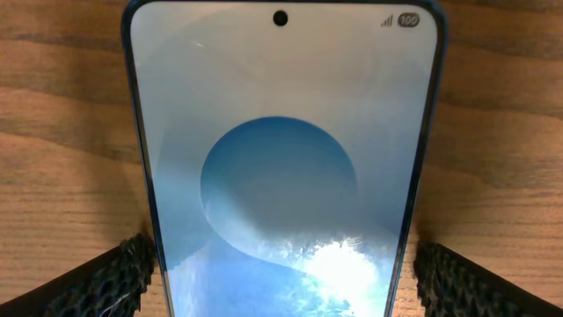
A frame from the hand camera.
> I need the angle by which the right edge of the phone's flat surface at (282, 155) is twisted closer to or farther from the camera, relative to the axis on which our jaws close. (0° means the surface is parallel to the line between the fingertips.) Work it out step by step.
Normal (right, down, forward): x=-0.05, y=0.34, z=-0.94
Line between the fingertips: x=1.00, y=0.01, z=-0.01
Result: 2° closer
